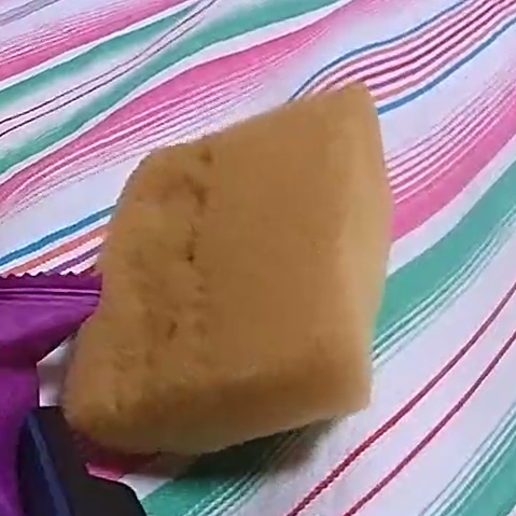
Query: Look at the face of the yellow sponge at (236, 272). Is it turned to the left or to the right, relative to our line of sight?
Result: to the left
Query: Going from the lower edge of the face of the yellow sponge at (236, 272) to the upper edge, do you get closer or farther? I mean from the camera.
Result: farther
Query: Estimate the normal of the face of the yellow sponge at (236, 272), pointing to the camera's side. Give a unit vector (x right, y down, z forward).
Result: (-0.33, -0.54, -0.78)
